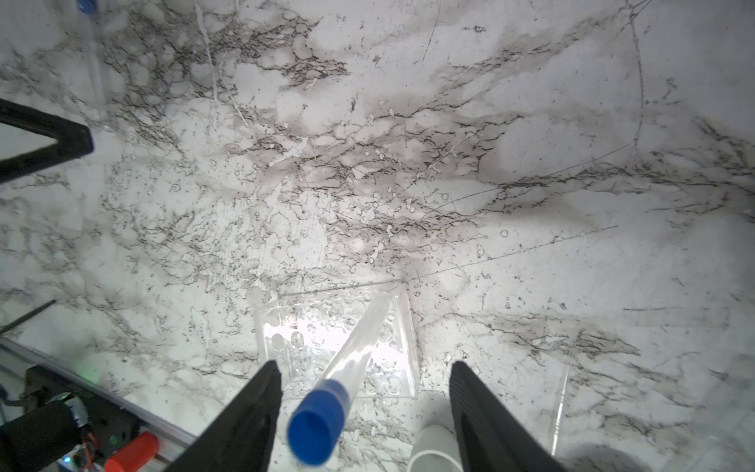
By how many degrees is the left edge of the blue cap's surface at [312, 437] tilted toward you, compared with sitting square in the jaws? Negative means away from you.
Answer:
-14
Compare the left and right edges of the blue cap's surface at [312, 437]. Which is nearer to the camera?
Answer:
Right
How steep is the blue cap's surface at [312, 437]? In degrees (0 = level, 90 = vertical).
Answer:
4°
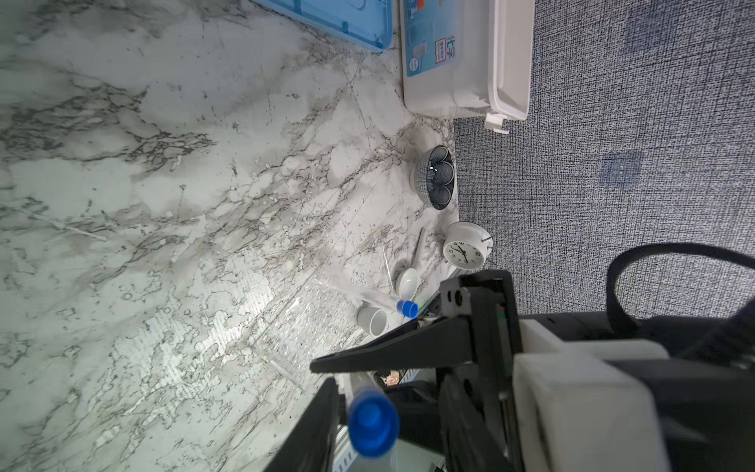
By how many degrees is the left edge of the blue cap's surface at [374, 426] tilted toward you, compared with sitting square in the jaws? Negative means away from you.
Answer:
13
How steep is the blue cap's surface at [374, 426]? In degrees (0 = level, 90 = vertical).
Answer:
45°
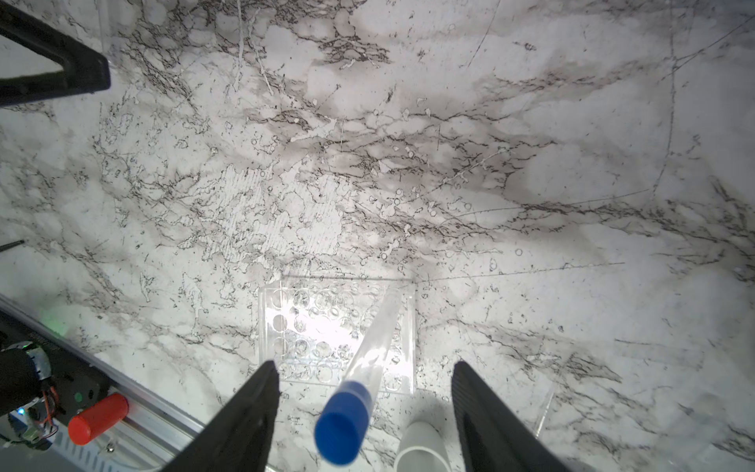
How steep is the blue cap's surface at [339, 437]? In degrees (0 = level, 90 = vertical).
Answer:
12°
